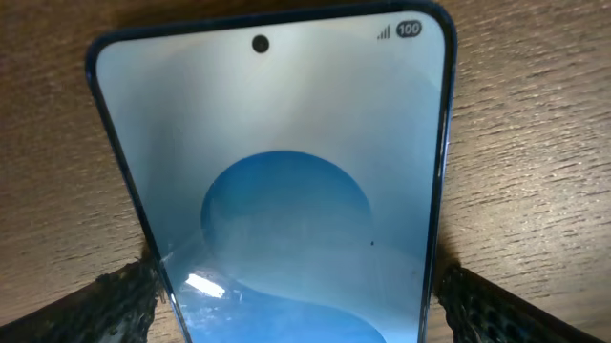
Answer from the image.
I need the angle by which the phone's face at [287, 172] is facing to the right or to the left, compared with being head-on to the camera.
To the left by 4°
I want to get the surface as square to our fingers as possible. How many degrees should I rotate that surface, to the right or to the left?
0°
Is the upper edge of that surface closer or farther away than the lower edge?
Closer
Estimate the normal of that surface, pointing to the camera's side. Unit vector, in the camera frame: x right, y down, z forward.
x=-0.01, y=0.42, z=-0.91
